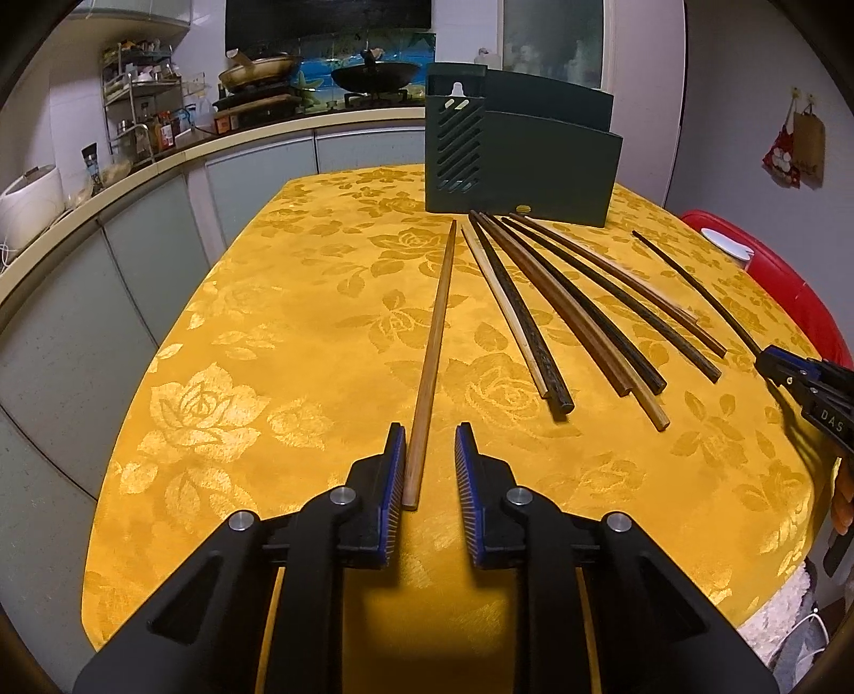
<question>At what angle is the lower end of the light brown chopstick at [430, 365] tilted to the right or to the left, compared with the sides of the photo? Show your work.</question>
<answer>Ends: lower [406, 510]; upper [454, 220]
Result: to the left by 9°</answer>
